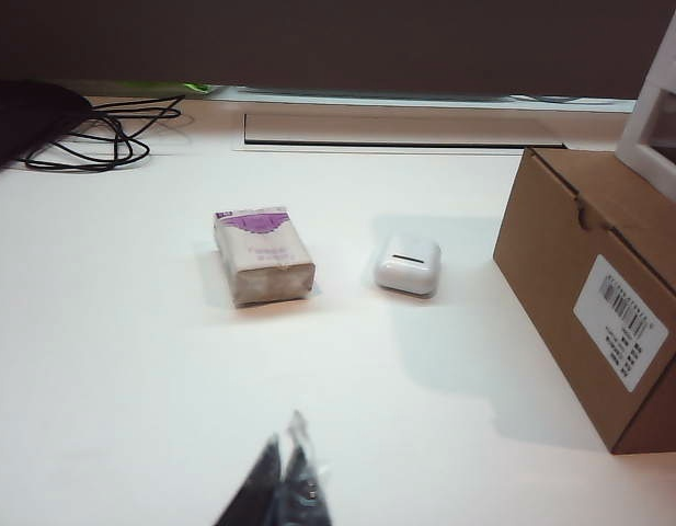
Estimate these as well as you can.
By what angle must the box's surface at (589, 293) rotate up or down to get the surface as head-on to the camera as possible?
Turn it up by 2 degrees
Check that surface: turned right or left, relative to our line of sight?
Left
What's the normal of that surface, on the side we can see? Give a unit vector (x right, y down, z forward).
[-0.99, 0.00, -0.12]
